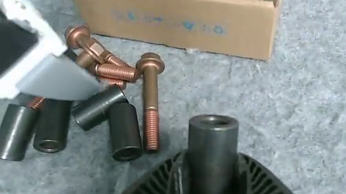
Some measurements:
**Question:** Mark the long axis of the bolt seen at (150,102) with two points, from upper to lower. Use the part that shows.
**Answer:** (149,53) and (152,151)

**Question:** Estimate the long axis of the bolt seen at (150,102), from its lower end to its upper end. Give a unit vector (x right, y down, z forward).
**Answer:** x=-0.06, y=-0.85, z=0.52

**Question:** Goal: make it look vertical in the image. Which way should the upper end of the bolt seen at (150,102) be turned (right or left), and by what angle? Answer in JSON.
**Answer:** {"turn": "right", "degrees": 2}

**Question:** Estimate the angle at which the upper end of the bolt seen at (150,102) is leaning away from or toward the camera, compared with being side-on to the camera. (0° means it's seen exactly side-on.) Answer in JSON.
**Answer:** {"direction": "away", "degrees": 31}

